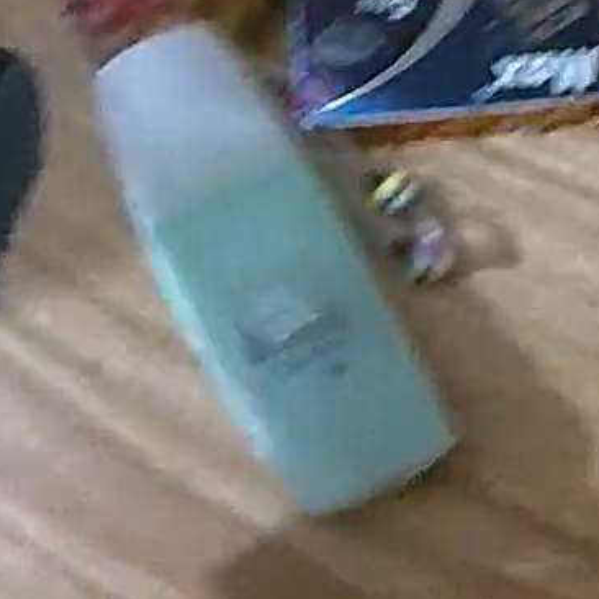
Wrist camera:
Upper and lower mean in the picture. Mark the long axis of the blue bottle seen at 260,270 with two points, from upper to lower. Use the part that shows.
149,37 and 381,494
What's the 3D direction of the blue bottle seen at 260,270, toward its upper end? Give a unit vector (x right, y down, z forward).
(-0.43, -0.86, 0.27)
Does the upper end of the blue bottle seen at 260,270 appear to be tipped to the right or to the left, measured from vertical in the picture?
to the left
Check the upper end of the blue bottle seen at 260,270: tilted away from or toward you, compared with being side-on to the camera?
away from me
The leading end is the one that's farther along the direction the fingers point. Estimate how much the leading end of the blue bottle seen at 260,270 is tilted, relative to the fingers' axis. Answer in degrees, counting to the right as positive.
-31
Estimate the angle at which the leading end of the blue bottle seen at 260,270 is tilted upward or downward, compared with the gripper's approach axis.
31° upward
